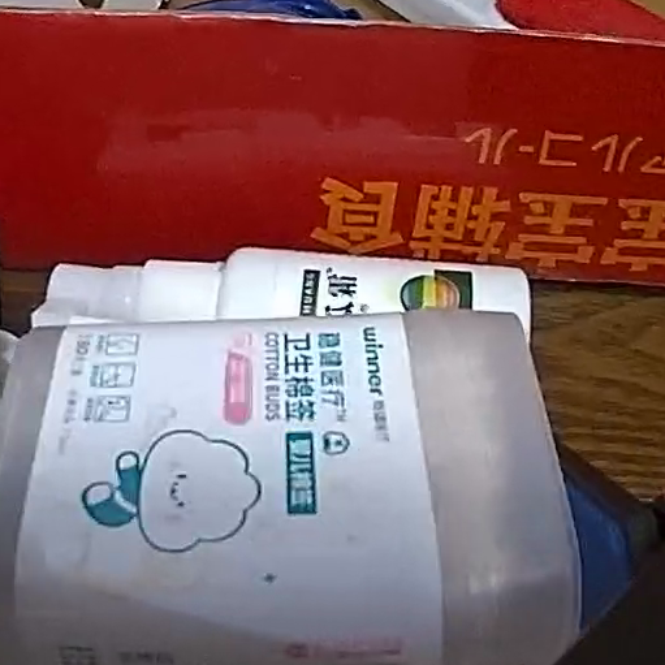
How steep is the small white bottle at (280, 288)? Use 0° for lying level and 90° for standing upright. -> 6 deg
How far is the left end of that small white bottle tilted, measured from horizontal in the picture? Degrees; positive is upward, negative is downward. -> -2
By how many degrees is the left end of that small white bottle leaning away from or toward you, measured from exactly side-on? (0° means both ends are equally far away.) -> 7 deg away from me
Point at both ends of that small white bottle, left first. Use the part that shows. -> (31, 294) and (529, 280)
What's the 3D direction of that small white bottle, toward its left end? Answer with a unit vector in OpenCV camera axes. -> (-1.00, 0.03, 0.06)
